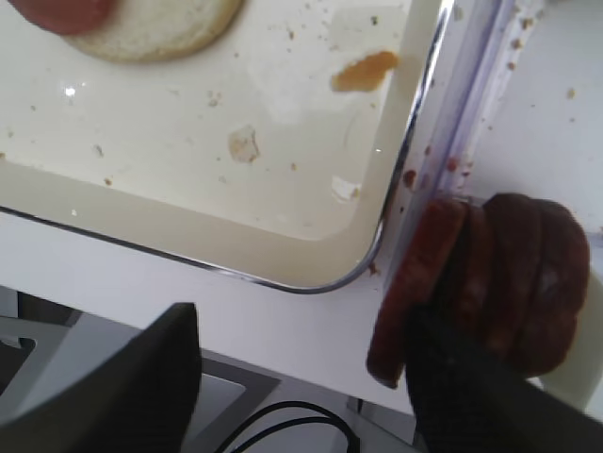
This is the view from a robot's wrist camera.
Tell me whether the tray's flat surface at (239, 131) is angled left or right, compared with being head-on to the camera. Left
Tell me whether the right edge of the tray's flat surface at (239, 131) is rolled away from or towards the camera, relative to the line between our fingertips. Towards
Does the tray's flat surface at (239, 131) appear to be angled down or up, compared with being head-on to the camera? Down
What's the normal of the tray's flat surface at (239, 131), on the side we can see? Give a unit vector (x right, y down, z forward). (-0.20, 0.39, -0.90)
